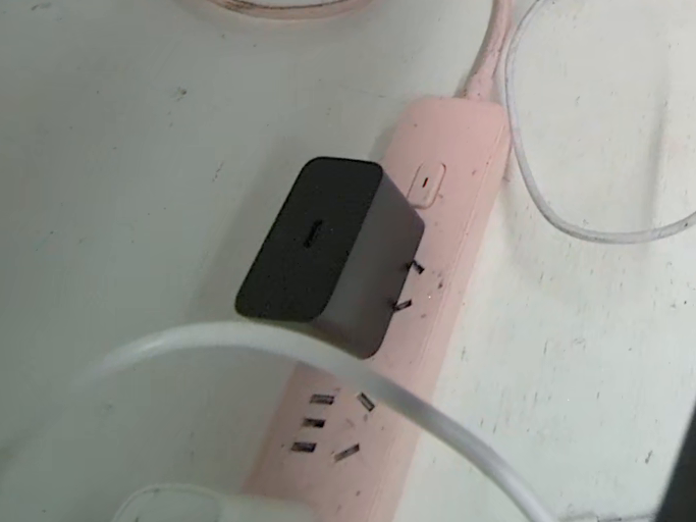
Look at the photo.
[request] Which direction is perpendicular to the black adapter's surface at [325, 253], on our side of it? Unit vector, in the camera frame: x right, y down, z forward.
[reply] (-0.33, -0.33, -0.88)
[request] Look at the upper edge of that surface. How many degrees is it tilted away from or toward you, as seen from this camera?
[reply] 22 degrees away
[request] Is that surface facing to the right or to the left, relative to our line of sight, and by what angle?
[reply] 22 degrees left
